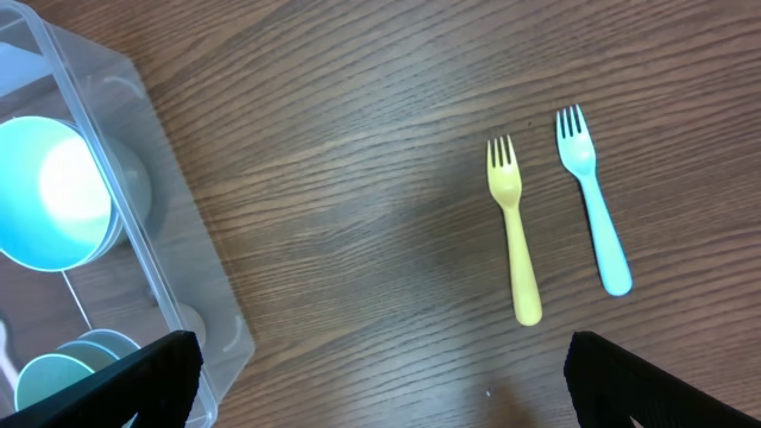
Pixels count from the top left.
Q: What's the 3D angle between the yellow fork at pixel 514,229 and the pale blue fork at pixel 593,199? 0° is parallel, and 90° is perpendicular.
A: 8 degrees.
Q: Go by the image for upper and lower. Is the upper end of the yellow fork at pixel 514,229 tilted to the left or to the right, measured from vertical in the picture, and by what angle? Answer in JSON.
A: {"direction": "left", "degrees": 11}
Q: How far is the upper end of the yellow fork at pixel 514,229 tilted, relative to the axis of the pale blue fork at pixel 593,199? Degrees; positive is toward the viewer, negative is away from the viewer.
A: -2
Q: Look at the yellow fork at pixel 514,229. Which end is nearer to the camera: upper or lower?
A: The upper end.
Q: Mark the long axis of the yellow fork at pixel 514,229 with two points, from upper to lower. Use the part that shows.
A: 496,138 and 532,325
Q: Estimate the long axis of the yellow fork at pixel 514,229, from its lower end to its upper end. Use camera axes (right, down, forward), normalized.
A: (-0.22, -0.97, -0.11)
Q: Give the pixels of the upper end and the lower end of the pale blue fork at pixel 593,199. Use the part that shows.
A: 563,109 and 623,295
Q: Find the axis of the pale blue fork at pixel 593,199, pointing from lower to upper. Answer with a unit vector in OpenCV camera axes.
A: (-0.35, -0.93, -0.10)
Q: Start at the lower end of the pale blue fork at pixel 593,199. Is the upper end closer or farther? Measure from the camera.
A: Closer.
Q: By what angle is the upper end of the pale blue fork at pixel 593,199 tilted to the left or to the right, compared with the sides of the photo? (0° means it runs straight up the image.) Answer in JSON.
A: {"direction": "left", "degrees": 18}
